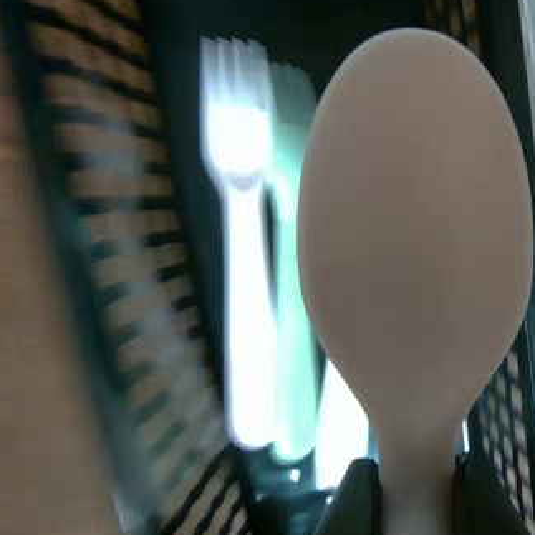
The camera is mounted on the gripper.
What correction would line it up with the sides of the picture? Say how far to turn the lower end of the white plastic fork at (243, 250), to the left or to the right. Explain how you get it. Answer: Ends: lower (254, 448); upper (232, 39)
Result: turn it 3° left
